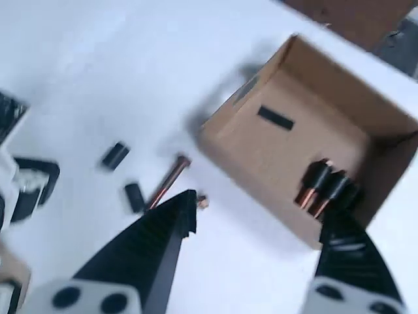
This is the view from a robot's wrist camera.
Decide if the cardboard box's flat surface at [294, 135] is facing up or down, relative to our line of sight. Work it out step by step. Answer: Normal (right, down, forward): [0.12, -0.33, -0.94]
Result: Up
